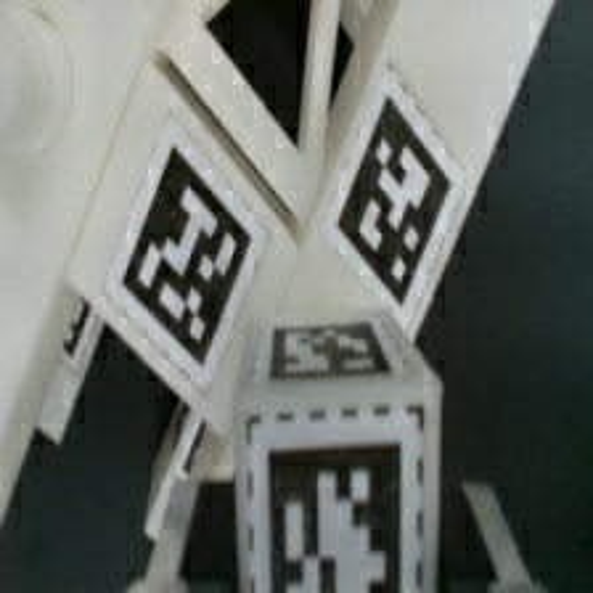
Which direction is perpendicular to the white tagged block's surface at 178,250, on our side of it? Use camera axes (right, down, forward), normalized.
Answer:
[0.17, 0.22, -0.96]
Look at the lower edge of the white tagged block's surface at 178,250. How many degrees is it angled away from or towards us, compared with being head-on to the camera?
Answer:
Away by 9°
